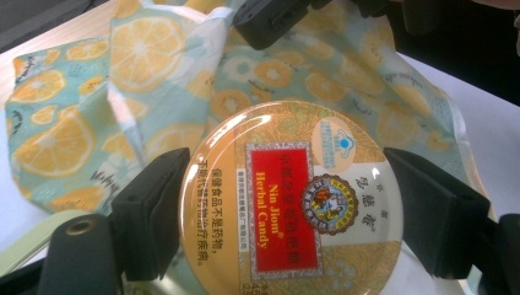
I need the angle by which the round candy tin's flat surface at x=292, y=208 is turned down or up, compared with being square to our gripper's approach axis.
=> 31° up
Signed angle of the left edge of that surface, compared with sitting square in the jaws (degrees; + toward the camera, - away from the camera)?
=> 4
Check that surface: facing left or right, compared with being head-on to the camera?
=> right
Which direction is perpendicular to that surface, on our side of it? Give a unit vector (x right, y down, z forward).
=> (0.08, -0.24, -0.97)
